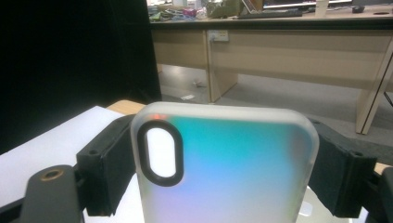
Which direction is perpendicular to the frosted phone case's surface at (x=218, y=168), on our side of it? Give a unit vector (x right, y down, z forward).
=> [-0.07, 0.35, -0.93]
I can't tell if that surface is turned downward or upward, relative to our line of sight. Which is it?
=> down
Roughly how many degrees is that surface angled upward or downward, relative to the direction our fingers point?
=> down by 3°
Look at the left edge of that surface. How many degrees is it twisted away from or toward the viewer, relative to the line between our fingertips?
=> away by 4°
